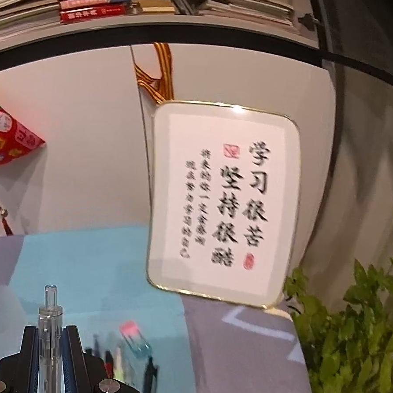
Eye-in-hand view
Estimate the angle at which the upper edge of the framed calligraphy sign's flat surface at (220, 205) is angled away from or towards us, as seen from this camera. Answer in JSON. {"direction": "towards", "degrees": 5}
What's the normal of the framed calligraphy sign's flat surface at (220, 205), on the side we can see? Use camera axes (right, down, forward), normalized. (-0.03, 0.06, -1.00)
